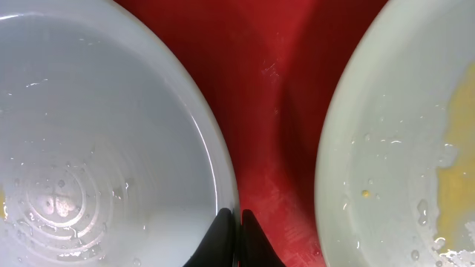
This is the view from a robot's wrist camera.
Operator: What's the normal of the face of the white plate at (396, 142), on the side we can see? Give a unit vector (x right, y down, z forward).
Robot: [-0.16, 0.13, -0.98]
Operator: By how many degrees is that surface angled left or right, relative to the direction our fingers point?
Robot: left by 10 degrees
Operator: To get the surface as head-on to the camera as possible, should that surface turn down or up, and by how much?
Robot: turn it up by 11 degrees
